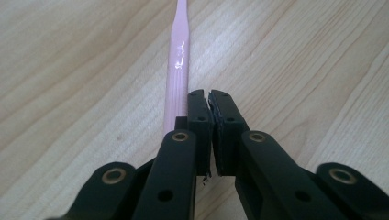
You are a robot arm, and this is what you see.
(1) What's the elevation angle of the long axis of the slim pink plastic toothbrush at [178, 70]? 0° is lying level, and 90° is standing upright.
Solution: 0°
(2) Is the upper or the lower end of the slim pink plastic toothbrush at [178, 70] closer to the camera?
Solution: lower
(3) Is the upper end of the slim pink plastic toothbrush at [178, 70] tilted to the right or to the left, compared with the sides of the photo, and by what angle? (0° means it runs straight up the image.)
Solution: 5° right
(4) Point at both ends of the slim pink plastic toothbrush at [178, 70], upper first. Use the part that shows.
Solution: [183, 0] and [173, 134]
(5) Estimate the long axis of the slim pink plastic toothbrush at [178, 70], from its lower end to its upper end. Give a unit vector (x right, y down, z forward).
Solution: x=0.05, y=-0.97, z=0.22
